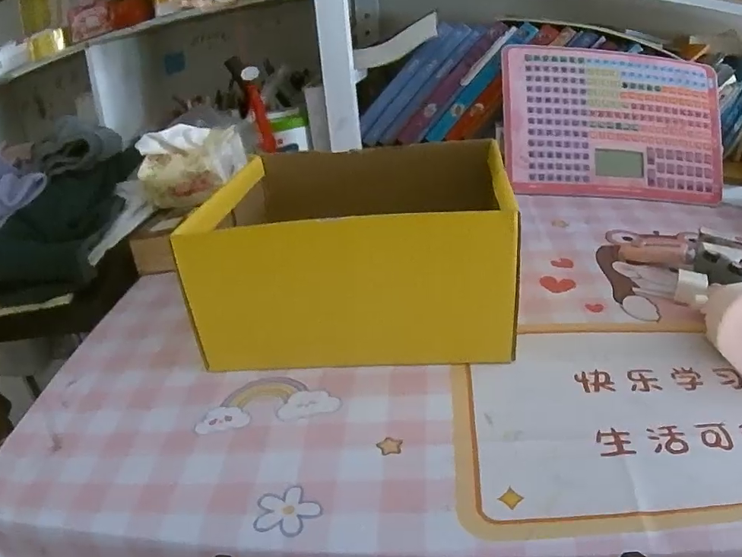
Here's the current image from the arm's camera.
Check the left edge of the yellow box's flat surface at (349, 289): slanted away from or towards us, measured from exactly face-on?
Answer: Away from us
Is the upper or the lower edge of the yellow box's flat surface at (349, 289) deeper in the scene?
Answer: The lower edge
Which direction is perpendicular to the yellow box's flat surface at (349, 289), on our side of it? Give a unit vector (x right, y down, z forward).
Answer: x=-0.11, y=0.46, z=-0.88
